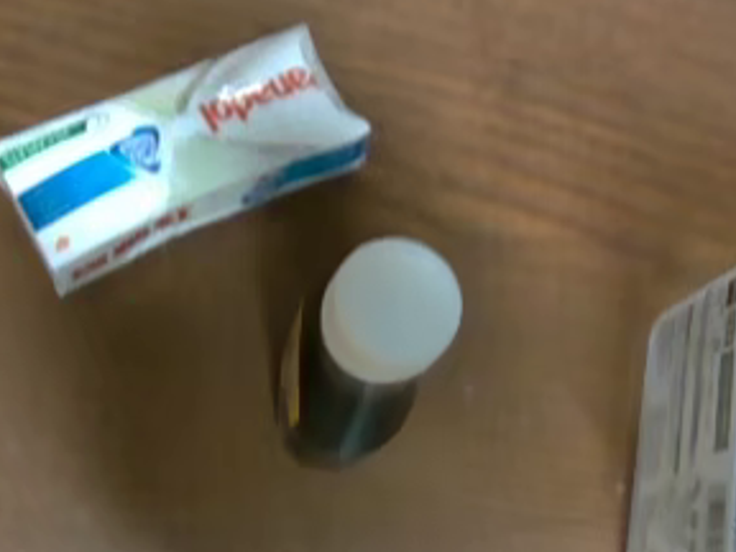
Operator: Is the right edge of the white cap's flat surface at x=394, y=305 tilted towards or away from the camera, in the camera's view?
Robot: away from the camera
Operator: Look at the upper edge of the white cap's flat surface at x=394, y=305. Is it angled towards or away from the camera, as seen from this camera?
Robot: away from the camera
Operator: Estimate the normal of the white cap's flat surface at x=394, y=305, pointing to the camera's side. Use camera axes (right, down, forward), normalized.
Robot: x=0.18, y=-0.32, z=-0.93
